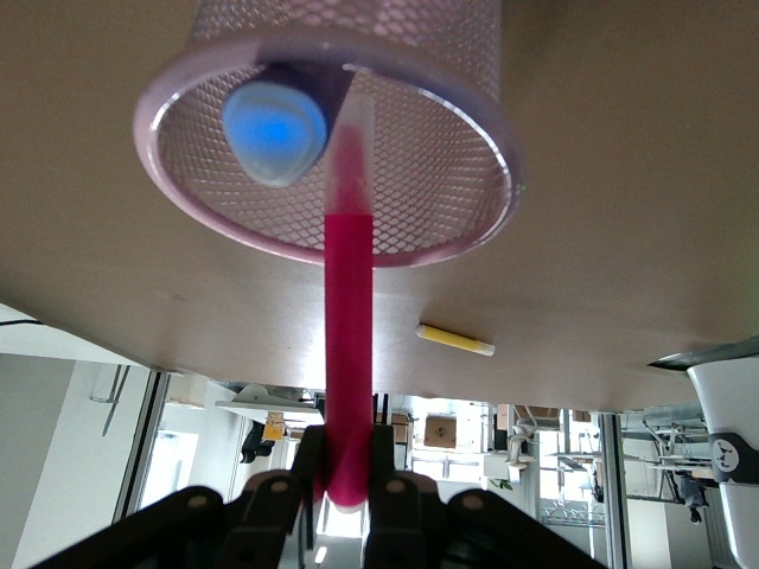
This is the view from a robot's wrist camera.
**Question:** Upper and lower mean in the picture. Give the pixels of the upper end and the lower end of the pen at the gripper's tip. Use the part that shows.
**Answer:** (349, 95) and (349, 507)

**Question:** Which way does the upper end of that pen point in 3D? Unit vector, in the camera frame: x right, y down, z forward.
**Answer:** x=0.01, y=-0.99, z=-0.17

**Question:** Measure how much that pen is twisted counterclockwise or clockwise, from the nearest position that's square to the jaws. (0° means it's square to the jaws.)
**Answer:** CW by 1 deg

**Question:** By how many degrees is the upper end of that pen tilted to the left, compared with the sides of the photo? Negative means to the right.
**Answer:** 0

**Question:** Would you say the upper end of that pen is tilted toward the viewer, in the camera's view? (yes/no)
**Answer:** Yes

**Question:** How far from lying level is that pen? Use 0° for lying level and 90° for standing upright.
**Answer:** 60 deg

